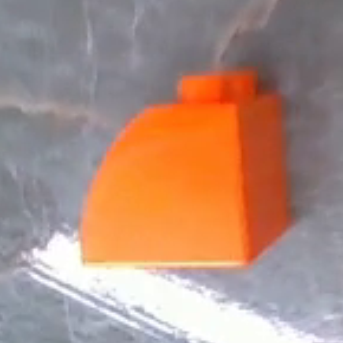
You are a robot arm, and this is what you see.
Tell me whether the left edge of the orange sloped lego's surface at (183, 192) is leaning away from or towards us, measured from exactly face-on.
away

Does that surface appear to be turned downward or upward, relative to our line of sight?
down

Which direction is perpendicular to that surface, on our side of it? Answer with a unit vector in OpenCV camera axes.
x=-0.34, y=0.15, z=-0.93

